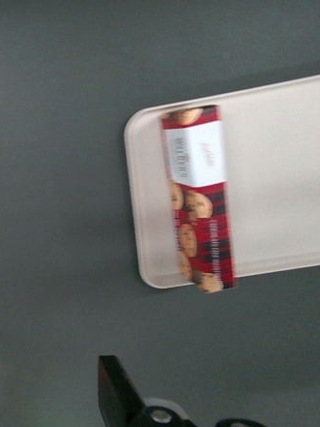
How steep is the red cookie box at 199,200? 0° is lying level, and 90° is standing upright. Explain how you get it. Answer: Ends: upper 190,108; lower 208,292
Axis, lower to upper (right, down, forward): [-0.13, -0.93, -0.34]
Up: [0.30, 0.21, -0.93]
Result: 5 deg.
